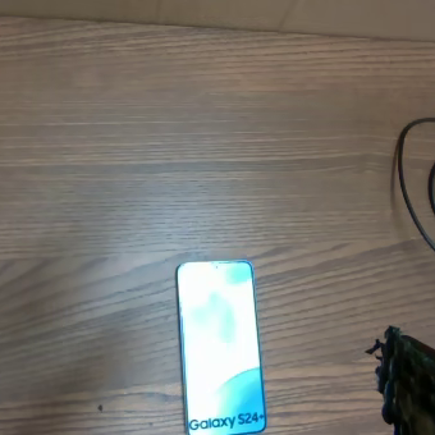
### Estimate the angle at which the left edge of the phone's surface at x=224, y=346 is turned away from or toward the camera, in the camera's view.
toward the camera by 15 deg

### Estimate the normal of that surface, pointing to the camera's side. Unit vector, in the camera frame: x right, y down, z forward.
(0.25, -0.18, -0.95)

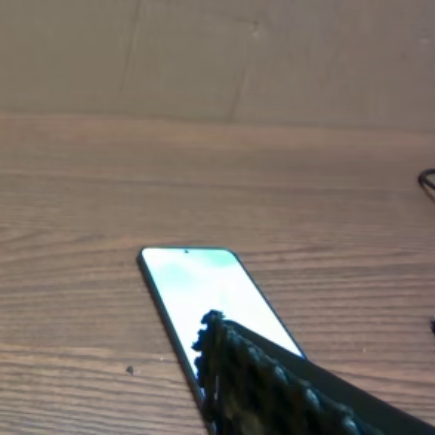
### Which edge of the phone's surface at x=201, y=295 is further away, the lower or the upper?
the upper edge

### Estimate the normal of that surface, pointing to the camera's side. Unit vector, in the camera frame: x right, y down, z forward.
(0.24, -0.80, -0.55)

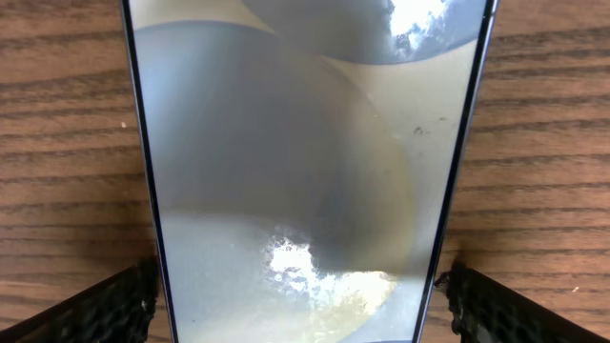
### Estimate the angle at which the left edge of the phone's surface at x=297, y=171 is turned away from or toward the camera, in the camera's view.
away from the camera by 1 deg

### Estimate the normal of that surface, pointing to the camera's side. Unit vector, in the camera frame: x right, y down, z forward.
(0.00, 0.35, -0.94)

